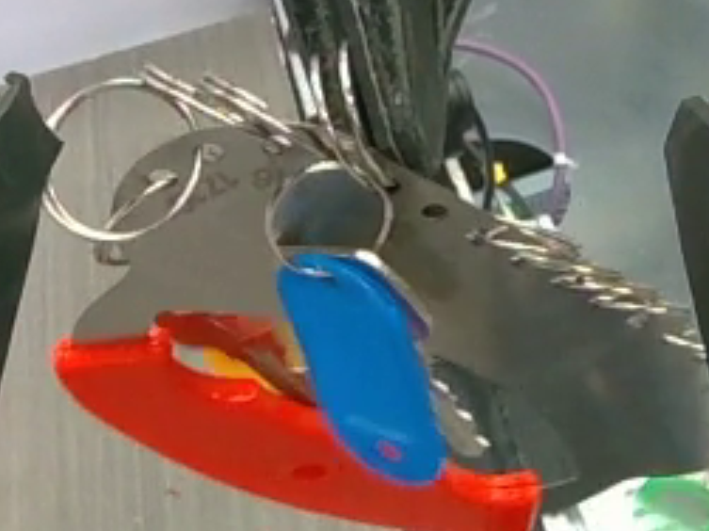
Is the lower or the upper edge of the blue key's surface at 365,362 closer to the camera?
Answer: the upper edge
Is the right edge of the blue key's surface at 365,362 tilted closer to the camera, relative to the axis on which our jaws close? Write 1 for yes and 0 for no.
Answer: 1
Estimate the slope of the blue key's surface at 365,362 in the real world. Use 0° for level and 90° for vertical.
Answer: 73 degrees
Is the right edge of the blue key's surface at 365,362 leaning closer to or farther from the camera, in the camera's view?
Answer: closer to the camera
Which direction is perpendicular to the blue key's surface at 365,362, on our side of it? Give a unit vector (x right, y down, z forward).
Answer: (-0.26, 0.60, -0.75)
